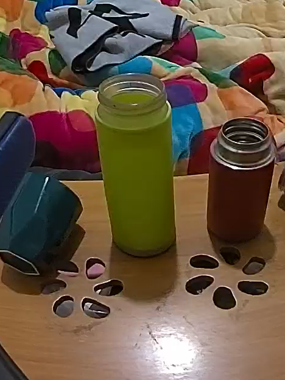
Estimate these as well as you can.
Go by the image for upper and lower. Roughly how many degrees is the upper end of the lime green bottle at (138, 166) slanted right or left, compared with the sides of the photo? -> 5° left
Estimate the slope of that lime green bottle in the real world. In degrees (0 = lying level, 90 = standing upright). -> 88°
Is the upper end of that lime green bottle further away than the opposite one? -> no
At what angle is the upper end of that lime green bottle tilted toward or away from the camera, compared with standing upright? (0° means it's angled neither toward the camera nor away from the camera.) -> 2° away from the camera
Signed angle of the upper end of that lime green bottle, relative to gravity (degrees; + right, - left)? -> -1
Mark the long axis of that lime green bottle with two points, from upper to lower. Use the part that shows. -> (132, 73) and (147, 257)
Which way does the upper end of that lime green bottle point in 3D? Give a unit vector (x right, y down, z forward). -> x=-0.05, y=-0.75, z=-0.66
